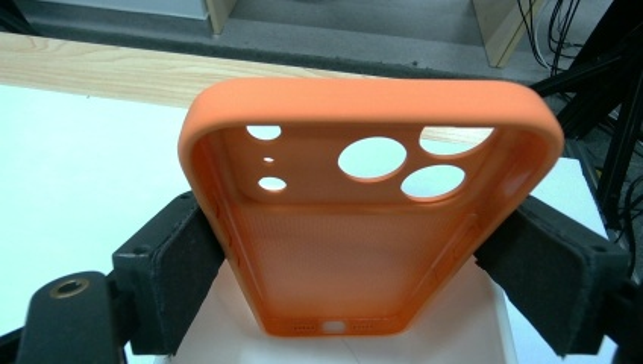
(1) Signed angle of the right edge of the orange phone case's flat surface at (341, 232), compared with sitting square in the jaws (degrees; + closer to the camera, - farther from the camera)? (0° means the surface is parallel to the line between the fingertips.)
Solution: 0
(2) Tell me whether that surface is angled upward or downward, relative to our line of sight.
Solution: Downward
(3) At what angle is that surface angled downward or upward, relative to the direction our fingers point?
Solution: 30 degrees downward
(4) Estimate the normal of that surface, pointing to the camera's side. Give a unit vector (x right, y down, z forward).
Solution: [0.00, 0.75, -0.66]
